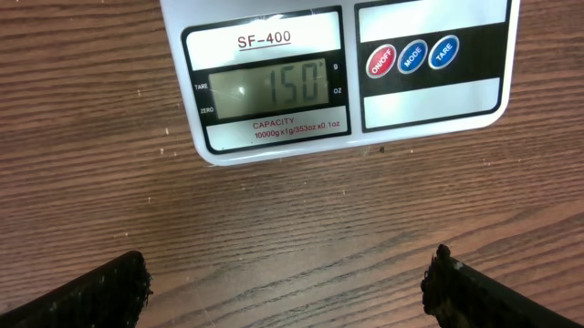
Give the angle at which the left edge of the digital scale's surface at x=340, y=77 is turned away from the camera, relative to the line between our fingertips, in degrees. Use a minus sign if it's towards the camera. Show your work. Normal (right, down, forward): (0.06, 0.32, -0.94)
Line between the fingertips: (1.00, 0.01, 0.00)
Result: -4
